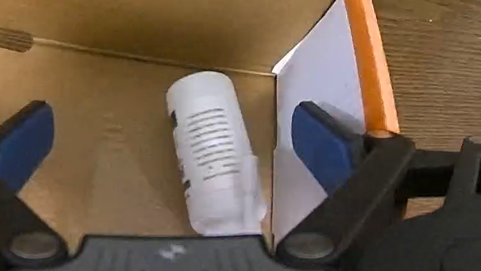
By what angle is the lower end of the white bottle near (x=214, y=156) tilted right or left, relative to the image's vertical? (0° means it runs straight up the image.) 12 degrees right
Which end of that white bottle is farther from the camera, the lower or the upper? the upper end
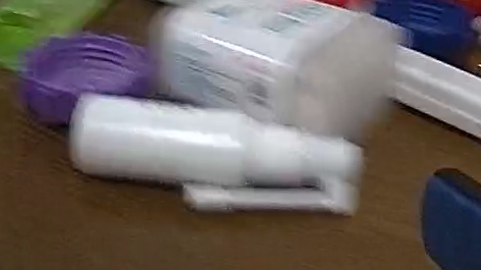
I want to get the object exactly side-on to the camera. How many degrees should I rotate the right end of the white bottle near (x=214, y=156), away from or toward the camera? turn it 4 degrees toward the camera
